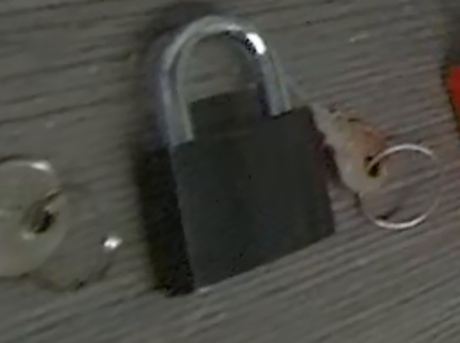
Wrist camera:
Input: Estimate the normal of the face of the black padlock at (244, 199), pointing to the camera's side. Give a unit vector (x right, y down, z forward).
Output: x=0.63, y=-0.14, z=-0.77
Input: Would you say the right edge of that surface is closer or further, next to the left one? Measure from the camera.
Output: Further
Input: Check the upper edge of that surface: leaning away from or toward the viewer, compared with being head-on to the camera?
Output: Away from the viewer
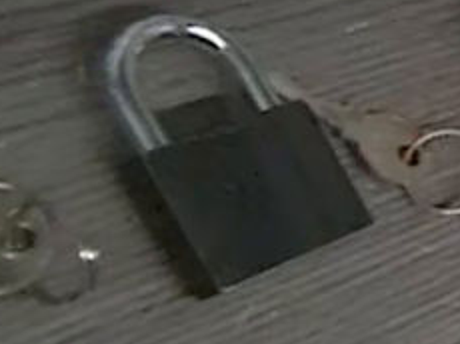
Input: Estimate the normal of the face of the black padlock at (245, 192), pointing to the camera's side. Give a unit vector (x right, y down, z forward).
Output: x=0.47, y=-0.29, z=-0.83
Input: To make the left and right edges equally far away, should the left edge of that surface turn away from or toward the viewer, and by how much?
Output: Turn it away from the viewer by 30°
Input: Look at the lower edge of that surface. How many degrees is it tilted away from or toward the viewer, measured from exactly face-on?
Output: Toward the viewer by 19°
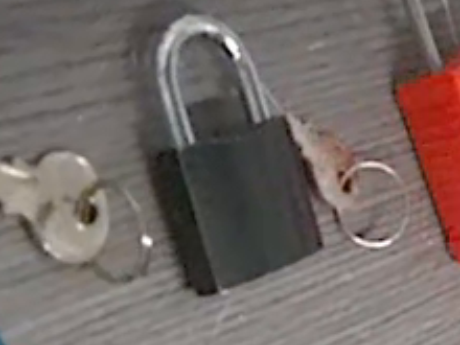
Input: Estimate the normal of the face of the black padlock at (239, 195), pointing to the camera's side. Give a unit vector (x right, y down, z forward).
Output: x=0.64, y=-0.20, z=-0.74
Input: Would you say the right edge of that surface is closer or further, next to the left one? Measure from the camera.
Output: Further
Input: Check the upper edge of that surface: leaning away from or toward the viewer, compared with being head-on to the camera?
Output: Away from the viewer
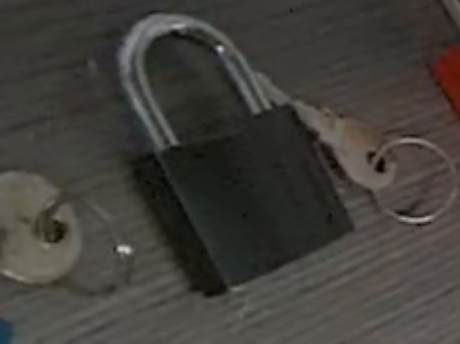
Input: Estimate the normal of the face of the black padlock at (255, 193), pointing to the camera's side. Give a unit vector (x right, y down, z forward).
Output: x=0.61, y=-0.23, z=-0.75
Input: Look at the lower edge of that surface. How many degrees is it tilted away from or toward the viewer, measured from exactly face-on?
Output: Toward the viewer by 17°
